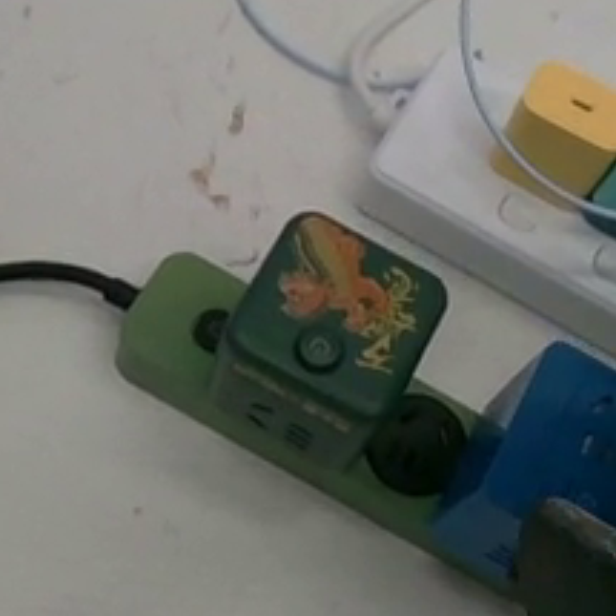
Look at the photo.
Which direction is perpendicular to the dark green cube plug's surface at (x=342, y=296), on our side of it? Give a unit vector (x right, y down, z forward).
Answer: [0.15, -0.36, -0.92]
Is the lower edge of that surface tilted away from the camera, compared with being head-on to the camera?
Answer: no
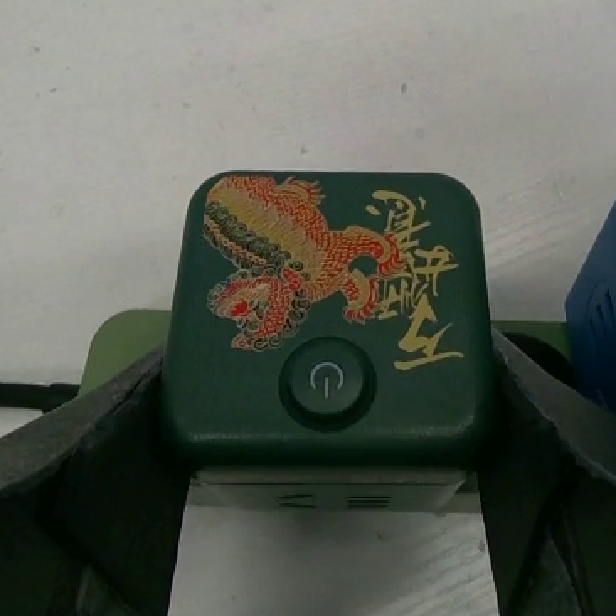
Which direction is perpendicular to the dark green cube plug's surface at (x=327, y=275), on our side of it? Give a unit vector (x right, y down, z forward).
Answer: [-0.06, -0.36, -0.93]
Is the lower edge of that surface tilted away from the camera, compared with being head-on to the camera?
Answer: no
